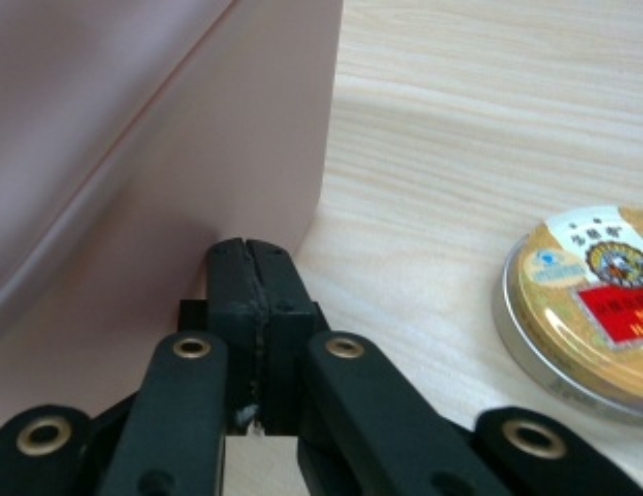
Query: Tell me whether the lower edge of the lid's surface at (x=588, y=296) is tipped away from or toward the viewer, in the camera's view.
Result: Toward.
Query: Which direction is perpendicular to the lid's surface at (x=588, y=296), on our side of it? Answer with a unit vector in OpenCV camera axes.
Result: x=0.05, y=-0.56, z=-0.83
